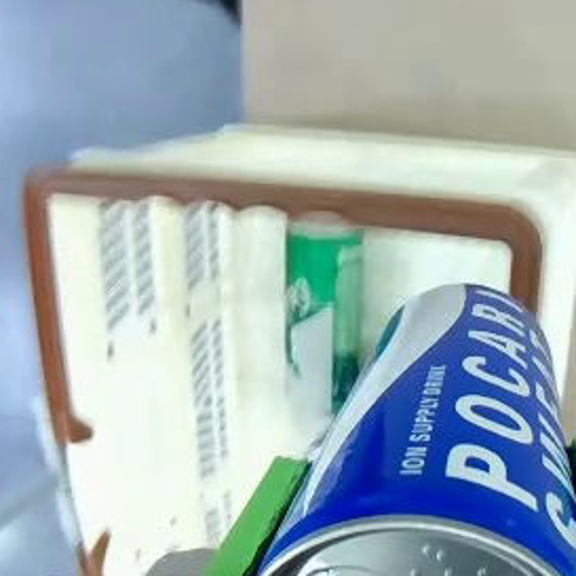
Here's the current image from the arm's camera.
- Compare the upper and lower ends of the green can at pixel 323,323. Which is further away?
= lower
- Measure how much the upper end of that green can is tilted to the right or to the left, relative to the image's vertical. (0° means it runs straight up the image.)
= 2° right
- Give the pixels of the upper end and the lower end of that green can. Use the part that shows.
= 328,214 and 320,433
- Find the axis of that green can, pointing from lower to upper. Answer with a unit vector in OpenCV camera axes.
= (0.02, -0.93, -0.36)
